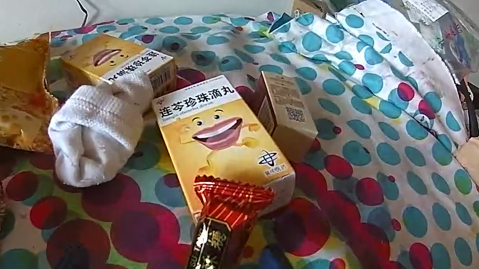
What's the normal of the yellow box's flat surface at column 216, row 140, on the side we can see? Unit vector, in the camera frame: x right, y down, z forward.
x=-0.05, y=-0.67, z=-0.74
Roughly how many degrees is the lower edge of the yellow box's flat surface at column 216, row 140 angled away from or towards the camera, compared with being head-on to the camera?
Towards by 41°
